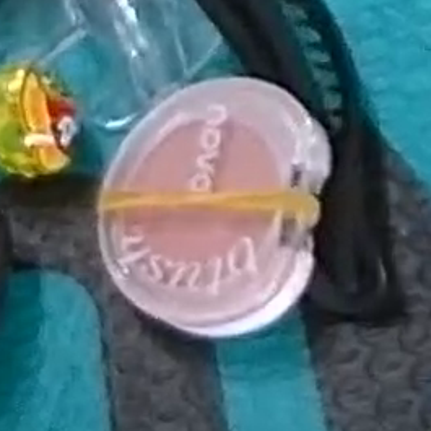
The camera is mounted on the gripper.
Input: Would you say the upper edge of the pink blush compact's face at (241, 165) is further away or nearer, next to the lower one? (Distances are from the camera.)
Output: Further away.
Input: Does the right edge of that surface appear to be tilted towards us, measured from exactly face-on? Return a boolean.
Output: True
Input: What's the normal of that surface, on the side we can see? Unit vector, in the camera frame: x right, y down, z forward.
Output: (-0.44, -0.31, -0.84)
